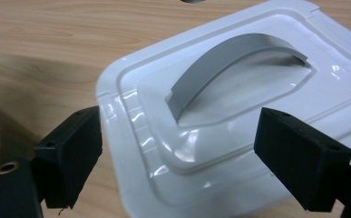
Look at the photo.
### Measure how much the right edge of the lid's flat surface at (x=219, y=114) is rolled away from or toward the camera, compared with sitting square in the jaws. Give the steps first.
Normal (right, down, forward): [-0.08, -0.49, -0.87]
Line between the fingertips: [1.00, 0.01, 0.09]
Result: Toward the camera by 9°

